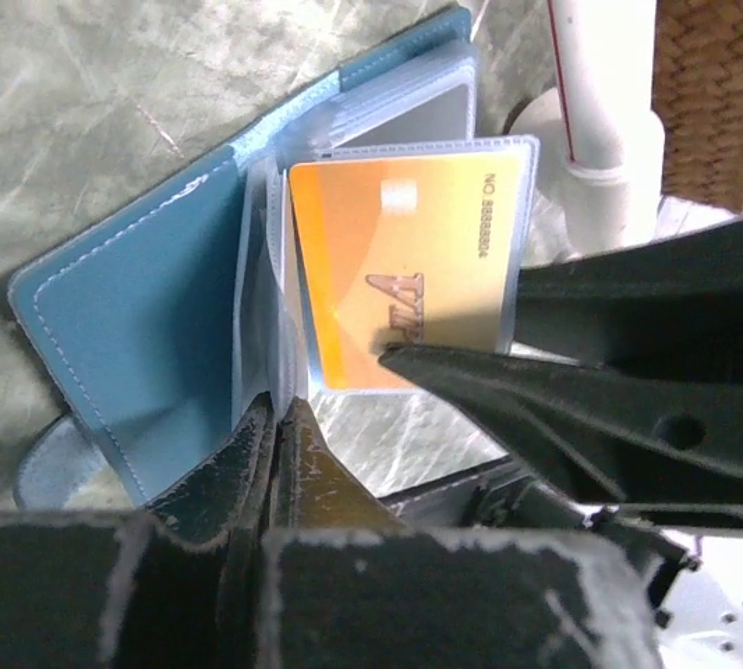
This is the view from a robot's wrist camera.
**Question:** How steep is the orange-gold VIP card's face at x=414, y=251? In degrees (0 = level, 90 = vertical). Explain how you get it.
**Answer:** Normal (right, down, forward): (-0.04, 0.69, -0.72)
Up: (0.78, 0.42, -0.47)
Result: 53 deg

